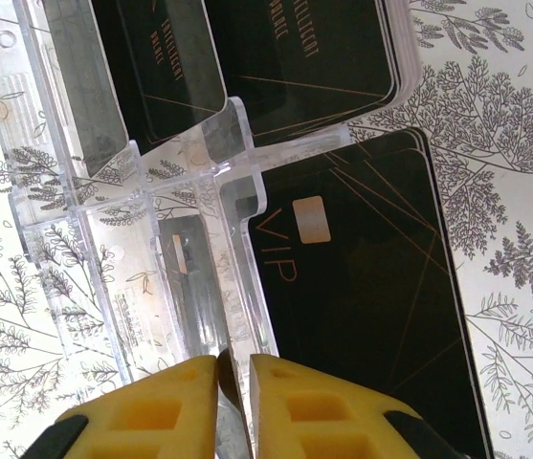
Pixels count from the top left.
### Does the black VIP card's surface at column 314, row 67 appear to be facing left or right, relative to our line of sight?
Left.

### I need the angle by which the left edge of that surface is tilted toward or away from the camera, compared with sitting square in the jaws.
42 degrees away from the camera.

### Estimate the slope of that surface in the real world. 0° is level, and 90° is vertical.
53 degrees.

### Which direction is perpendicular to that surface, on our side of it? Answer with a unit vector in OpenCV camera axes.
x=-0.59, y=0.27, z=-0.76

